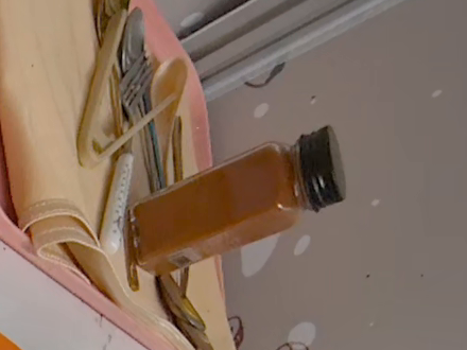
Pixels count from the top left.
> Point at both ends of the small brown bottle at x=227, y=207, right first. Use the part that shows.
x=340, y=158 and x=130, y=249
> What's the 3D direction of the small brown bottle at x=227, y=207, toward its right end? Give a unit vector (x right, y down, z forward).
x=0.91, y=-0.33, z=-0.23
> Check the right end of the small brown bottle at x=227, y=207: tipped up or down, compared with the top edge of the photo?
up
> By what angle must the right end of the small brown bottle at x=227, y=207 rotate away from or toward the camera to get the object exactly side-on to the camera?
turn it away from the camera by 14 degrees
